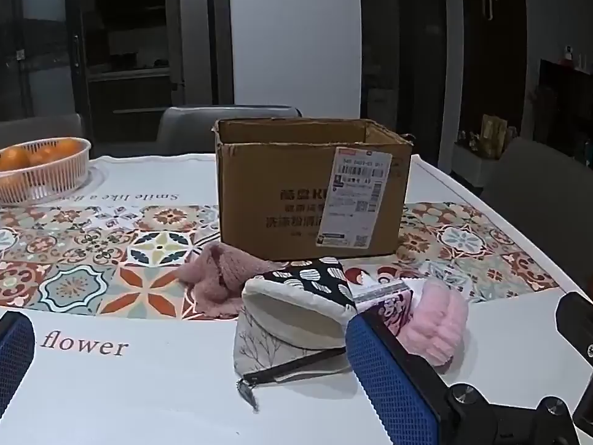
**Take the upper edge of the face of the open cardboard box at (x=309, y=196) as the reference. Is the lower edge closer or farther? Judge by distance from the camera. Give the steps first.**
Normal (right, down, forward): [0.20, 0.46, -0.87]
Result: farther

